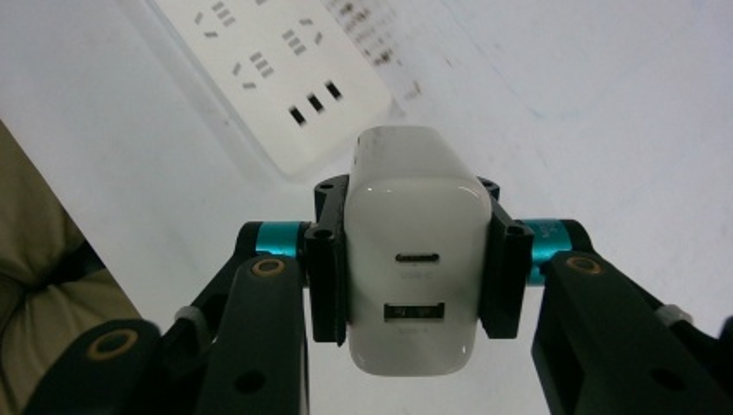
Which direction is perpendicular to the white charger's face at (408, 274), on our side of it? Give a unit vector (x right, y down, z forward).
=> [-0.01, 0.33, -0.94]
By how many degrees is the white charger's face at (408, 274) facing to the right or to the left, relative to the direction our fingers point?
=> To the left by 1 degree
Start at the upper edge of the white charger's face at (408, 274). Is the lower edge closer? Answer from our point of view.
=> No
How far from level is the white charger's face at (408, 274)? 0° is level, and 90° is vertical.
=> 24 degrees
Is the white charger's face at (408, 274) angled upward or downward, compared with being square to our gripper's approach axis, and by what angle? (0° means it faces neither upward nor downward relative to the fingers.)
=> Downward by 2 degrees
